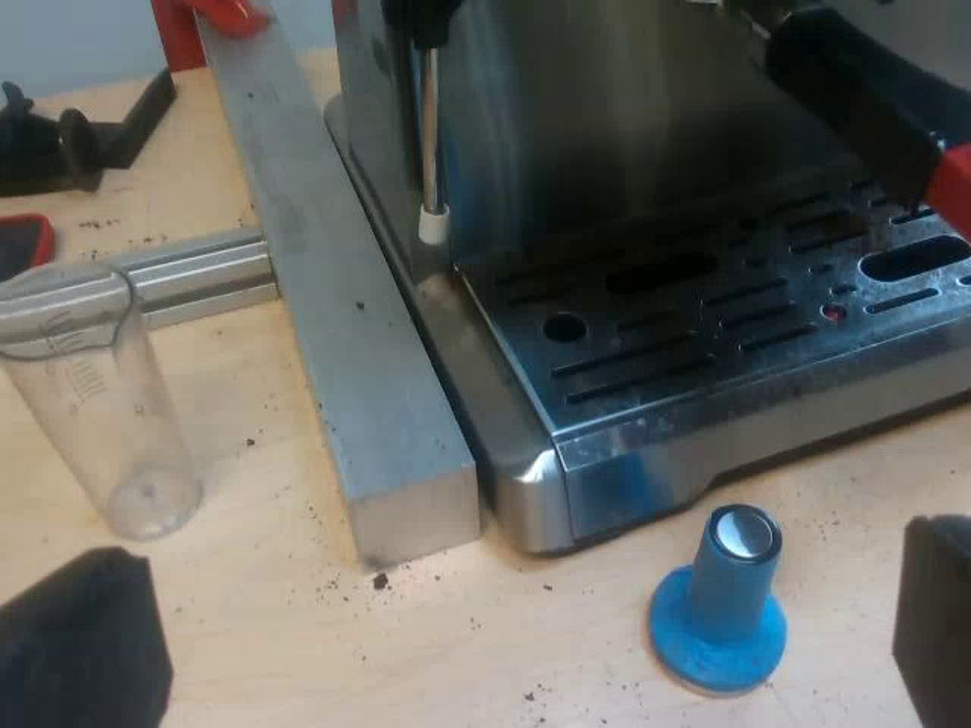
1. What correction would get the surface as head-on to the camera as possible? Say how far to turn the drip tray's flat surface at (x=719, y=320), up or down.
turn it down by 49°
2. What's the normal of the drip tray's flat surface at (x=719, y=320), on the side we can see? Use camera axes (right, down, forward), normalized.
x=-0.04, y=-0.71, z=-0.70
